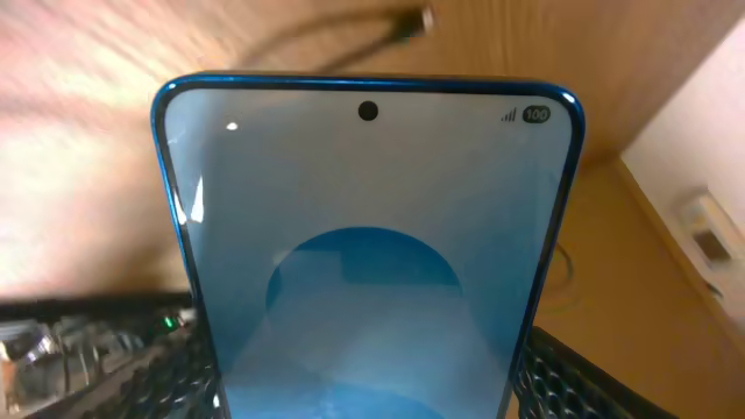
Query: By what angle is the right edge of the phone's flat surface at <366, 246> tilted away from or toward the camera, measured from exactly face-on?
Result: Toward by 2°
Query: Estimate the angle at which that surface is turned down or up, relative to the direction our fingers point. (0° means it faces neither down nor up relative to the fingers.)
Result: Up by 3°
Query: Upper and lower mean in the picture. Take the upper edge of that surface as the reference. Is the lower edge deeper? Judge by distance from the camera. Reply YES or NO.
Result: YES
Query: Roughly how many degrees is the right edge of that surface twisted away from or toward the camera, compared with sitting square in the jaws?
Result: 0°
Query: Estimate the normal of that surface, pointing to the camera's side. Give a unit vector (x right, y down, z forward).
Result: x=-0.01, y=0.40, z=-0.92
